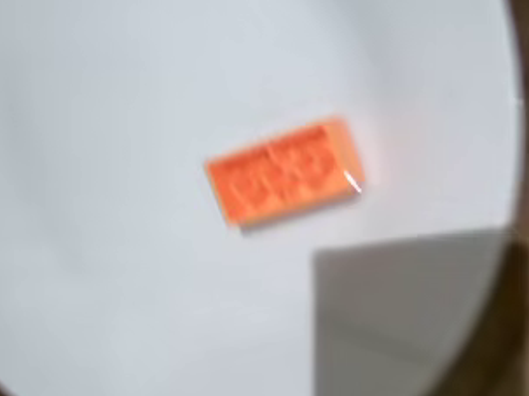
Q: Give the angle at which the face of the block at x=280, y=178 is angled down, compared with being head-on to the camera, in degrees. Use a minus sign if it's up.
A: 3
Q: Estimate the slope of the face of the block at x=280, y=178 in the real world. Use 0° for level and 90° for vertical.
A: 5°
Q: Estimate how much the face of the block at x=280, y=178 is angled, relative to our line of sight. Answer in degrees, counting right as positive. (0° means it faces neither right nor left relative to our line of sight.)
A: -26
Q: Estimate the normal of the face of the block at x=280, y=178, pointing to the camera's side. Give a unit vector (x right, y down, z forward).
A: [-0.46, 0.08, -0.89]
